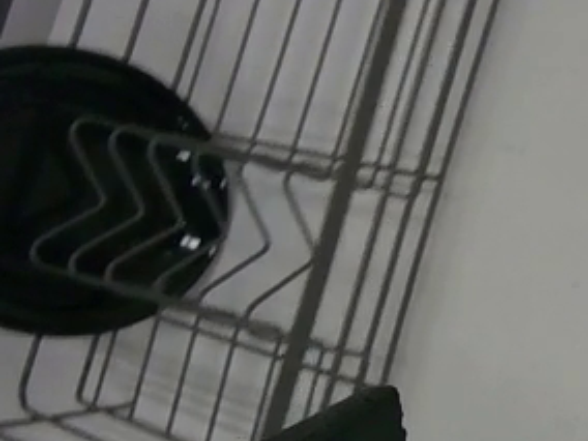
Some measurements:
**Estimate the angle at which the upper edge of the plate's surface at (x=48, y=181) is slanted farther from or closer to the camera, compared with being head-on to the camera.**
4° closer.

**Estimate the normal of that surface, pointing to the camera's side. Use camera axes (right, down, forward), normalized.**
(0.26, 0.10, -0.96)

